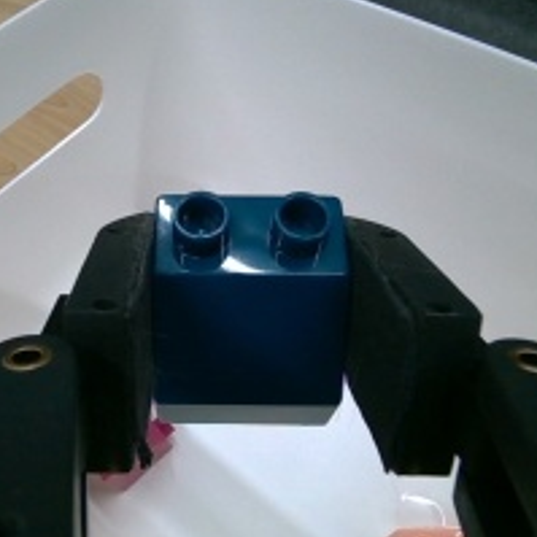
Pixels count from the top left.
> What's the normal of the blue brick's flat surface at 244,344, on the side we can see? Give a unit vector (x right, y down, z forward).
x=0.05, y=0.36, z=-0.93
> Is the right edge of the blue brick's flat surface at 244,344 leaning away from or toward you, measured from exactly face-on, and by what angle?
Away by 1°
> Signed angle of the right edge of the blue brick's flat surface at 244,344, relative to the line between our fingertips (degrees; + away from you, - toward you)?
-4
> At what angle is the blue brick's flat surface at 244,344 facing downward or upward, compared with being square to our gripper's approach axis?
Down by 1°
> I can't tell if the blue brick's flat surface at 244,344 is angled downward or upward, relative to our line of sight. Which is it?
Down
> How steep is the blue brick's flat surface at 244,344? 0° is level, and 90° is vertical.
54°
